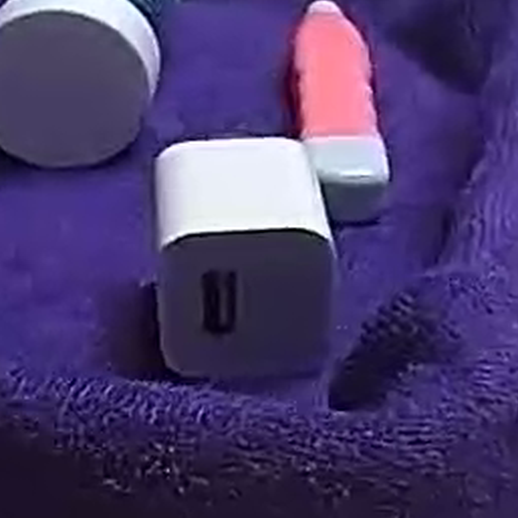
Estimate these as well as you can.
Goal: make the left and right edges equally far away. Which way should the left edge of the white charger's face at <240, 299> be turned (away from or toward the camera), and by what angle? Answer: turn it away from the camera by 1°
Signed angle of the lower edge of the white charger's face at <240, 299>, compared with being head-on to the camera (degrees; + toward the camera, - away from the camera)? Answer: -33
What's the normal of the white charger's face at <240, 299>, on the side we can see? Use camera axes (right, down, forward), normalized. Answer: [0.03, 0.51, -0.86]
